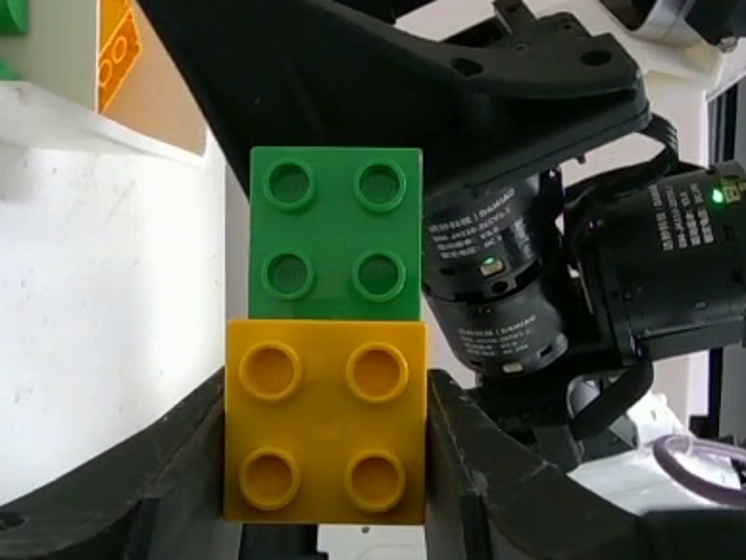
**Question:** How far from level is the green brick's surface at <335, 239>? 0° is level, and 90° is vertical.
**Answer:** 85 deg

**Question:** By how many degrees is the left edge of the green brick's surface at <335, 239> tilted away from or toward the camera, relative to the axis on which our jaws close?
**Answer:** Toward by 2 deg

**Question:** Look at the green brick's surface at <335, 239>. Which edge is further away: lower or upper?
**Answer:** Upper

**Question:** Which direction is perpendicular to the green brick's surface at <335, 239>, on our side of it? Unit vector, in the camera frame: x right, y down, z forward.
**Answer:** [0.03, -0.09, -1.00]

